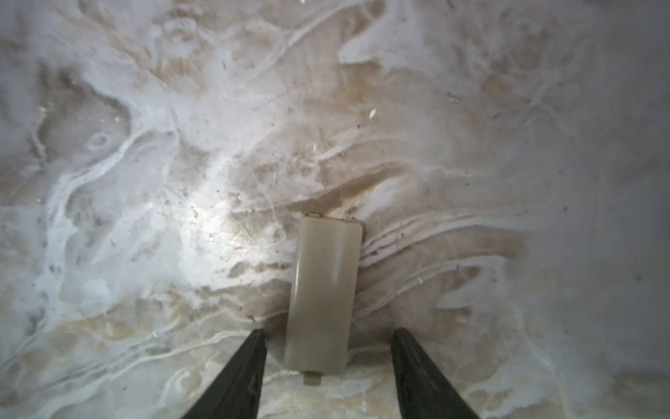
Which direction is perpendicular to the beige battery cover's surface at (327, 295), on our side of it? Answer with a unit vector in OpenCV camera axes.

x=-0.01, y=0.14, z=-0.99

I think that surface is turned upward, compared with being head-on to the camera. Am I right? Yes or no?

no

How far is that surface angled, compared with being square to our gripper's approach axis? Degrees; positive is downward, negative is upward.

-19

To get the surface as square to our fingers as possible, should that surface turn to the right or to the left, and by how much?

turn it 3° right

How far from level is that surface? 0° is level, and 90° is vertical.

4°

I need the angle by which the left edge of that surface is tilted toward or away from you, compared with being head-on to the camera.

3° away

